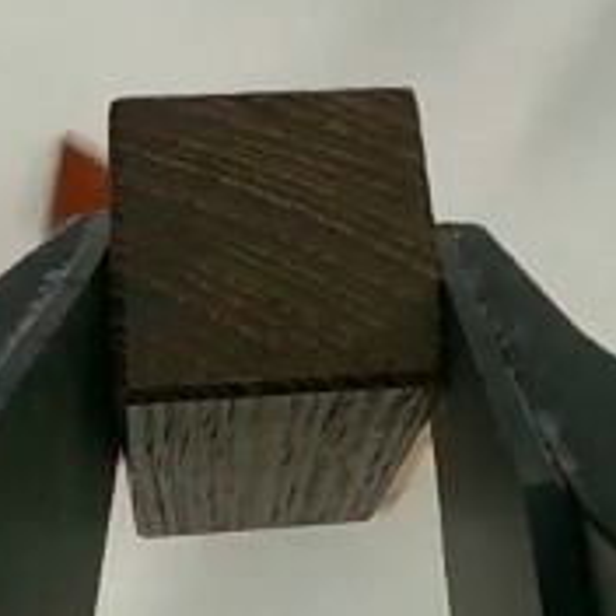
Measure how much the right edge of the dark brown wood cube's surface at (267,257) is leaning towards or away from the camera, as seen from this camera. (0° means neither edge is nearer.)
0 deg
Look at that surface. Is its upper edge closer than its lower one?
no
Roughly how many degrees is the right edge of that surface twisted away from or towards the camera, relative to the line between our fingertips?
2 deg away
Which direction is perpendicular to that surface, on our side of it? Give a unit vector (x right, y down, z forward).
(0.02, -0.31, -0.95)
